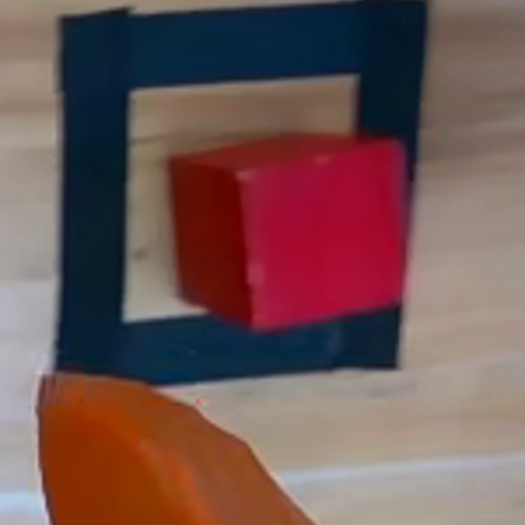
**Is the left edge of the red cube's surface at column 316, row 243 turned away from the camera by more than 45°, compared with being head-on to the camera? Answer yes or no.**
No.

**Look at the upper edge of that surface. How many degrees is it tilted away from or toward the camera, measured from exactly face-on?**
12° toward.

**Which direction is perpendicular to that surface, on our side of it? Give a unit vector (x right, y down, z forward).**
x=0.56, y=0.18, z=-0.81

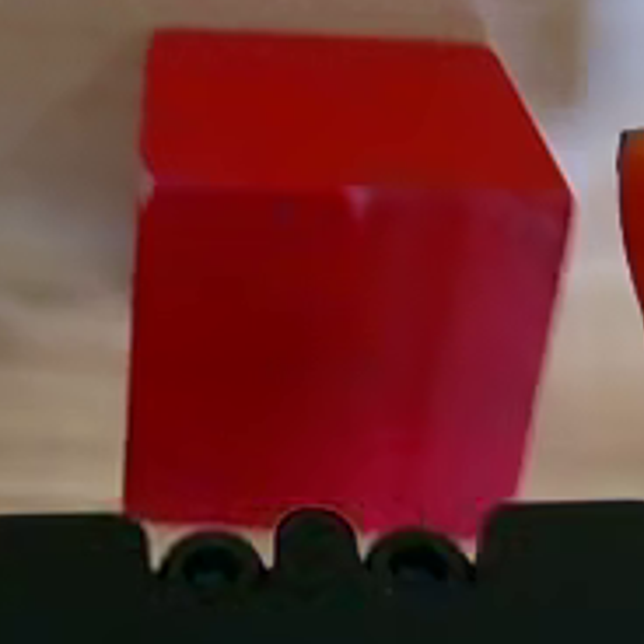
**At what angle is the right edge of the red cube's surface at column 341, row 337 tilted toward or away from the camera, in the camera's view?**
7° away.

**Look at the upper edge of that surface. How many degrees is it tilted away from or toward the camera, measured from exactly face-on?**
32° toward.

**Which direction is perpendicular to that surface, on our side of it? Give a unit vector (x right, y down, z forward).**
x=0.09, y=0.52, z=-0.85

